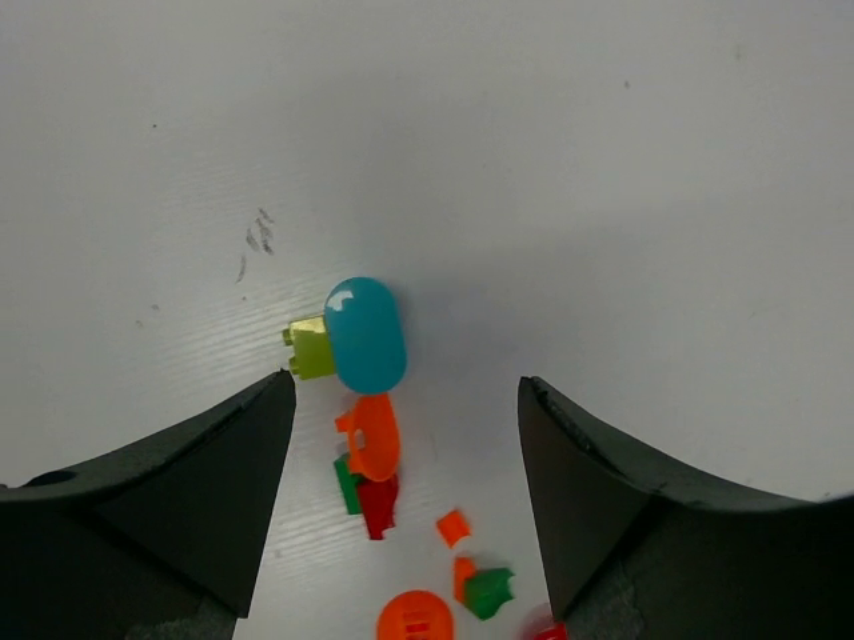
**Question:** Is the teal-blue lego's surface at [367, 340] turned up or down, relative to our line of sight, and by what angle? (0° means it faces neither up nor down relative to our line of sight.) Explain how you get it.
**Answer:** Normal (right, down, forward): [0.15, 0.02, -0.99]
Result: down by 3 degrees

